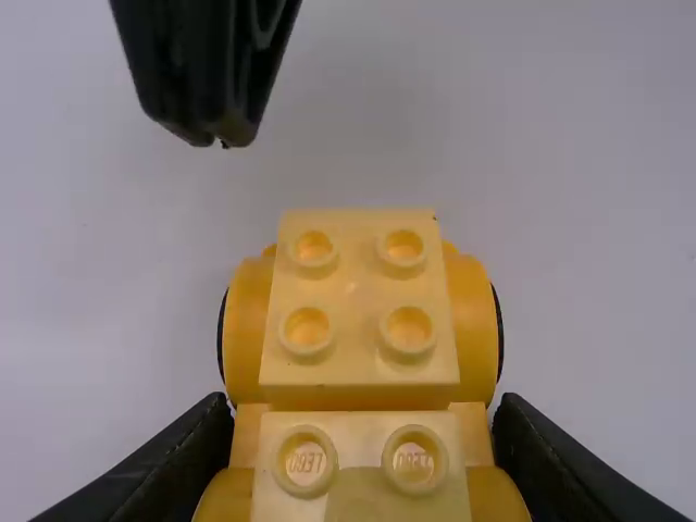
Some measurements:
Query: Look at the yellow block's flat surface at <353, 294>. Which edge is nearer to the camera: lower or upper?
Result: lower
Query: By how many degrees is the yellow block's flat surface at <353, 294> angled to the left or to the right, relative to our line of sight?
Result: left by 2°
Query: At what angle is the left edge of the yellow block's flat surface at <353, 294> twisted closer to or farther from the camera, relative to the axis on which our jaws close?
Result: farther by 1°
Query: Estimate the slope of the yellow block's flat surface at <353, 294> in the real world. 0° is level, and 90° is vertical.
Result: 4°
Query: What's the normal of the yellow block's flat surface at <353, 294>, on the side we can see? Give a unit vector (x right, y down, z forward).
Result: (-0.04, -0.55, -0.84)
